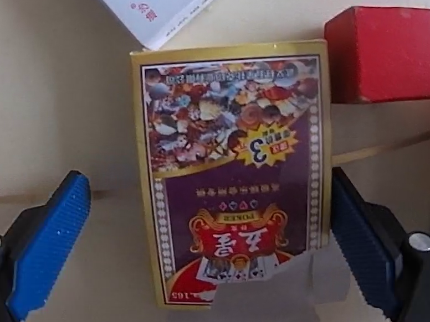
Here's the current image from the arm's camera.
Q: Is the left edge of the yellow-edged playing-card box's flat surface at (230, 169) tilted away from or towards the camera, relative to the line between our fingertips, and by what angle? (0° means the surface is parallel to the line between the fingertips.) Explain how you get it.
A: Normal (right, down, forward): (-0.01, 0.23, -0.97)
Line between the fingertips: (1.00, 0.00, 0.03)
Result: 2 degrees away
